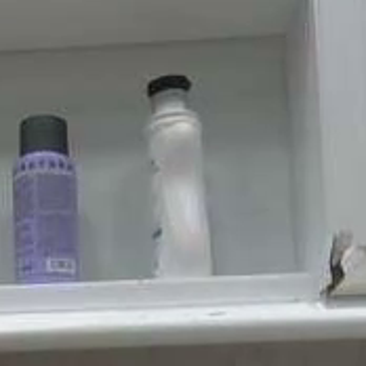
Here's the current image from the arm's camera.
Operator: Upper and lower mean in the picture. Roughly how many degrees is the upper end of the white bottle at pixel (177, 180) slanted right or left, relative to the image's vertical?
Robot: 4 degrees left.
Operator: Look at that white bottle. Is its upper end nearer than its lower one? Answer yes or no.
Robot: No.
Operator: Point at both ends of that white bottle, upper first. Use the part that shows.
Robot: (169, 76) and (185, 278)
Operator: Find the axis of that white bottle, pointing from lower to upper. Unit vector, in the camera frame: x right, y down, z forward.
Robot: (-0.09, -0.94, 0.34)
